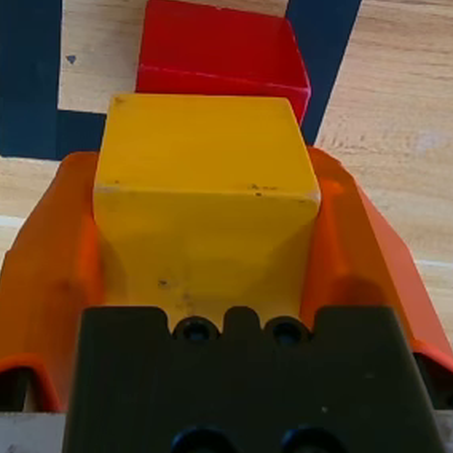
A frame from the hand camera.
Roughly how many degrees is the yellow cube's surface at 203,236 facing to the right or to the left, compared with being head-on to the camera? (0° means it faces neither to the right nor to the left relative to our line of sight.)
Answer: 2 deg to the right
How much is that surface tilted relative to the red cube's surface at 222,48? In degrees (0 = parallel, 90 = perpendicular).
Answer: 87 deg
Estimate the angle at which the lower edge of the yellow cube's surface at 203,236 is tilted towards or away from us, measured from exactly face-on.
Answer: 40 deg away from us
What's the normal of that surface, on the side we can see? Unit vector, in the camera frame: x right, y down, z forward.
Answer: [0.06, 0.63, -0.77]
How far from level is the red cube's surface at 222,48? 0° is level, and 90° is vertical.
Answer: 90 deg
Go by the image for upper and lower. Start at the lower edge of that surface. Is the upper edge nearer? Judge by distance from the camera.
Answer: no
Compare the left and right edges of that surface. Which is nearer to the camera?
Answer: the left edge
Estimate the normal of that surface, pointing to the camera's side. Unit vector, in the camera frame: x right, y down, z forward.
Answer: [0.20, -0.73, -0.65]
